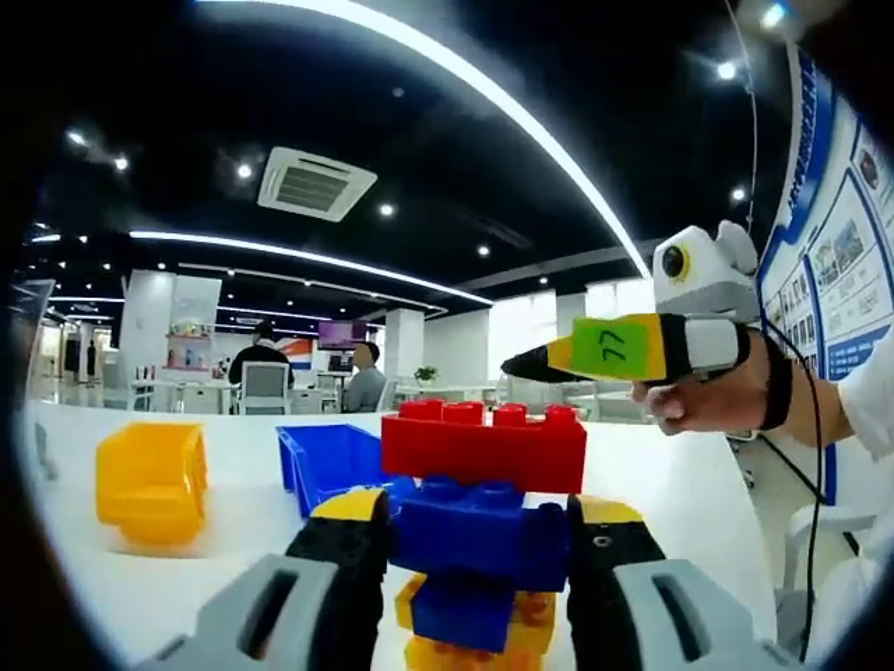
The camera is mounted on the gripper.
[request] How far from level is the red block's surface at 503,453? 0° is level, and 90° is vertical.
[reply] 88 deg.
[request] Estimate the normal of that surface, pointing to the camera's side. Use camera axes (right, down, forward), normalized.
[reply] [-0.32, -0.17, -0.93]
